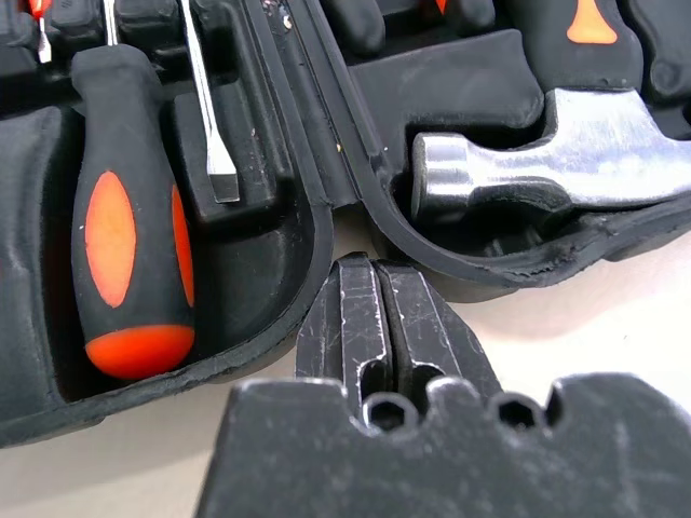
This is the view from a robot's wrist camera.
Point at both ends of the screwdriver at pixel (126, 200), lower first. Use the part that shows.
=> (140, 378) and (111, 0)
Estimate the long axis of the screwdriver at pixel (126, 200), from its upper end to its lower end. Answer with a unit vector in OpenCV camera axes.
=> [0.24, 0.92, -0.31]
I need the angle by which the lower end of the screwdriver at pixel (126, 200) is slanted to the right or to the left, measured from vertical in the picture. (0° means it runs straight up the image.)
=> Right by 4°.
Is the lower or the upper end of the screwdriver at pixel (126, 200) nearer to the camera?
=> Lower.
